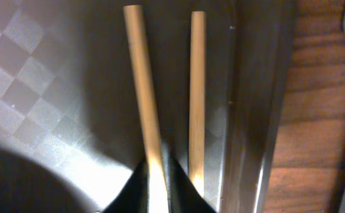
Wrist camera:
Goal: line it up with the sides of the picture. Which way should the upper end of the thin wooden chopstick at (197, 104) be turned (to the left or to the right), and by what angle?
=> turn it 1 degree to the left
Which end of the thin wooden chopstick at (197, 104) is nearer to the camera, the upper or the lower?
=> the upper end
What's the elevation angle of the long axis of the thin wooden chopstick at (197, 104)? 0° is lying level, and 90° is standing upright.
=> 3 degrees
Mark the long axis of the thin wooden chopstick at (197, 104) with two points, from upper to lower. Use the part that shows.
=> (198, 11) and (196, 196)
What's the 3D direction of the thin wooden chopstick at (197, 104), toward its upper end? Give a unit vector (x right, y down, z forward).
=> [-0.02, -0.96, -0.28]
